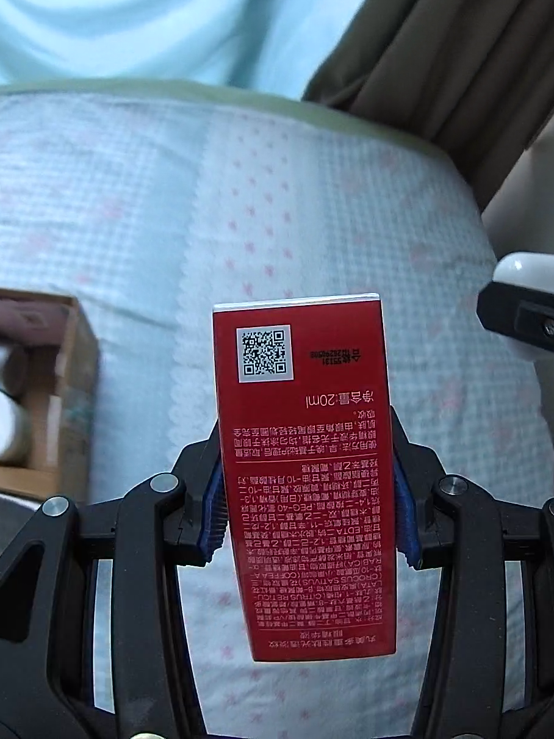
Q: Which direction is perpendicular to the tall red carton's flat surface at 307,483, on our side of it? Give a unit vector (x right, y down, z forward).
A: (-0.06, -0.01, -1.00)
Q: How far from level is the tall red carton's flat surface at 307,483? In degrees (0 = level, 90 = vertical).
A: 24 degrees
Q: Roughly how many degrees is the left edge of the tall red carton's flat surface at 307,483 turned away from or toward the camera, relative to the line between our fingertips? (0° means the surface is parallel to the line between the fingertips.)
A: Toward by 1 degree
